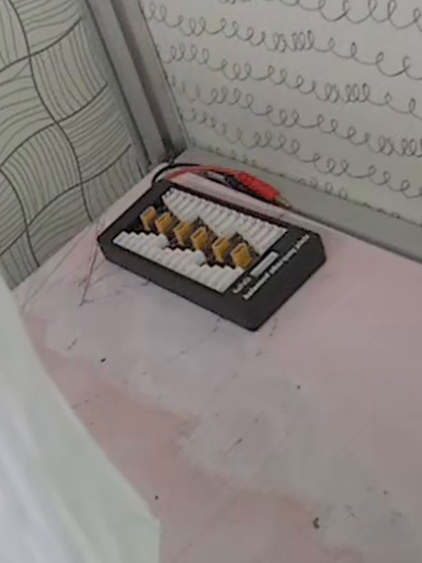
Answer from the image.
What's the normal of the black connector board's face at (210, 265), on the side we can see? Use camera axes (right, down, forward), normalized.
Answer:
x=-0.30, y=-0.72, z=-0.62
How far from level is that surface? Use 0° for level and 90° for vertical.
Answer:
2°
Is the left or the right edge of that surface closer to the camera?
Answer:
the right edge
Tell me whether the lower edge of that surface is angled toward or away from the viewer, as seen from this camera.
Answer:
toward the viewer
